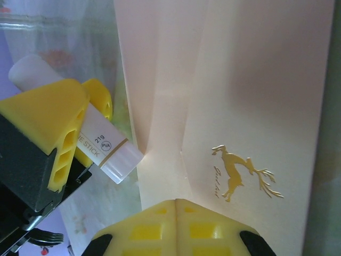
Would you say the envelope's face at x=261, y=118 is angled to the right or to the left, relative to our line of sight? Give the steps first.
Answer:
Normal (right, down, forward): [-0.73, 0.21, -0.65]
Result: Left.
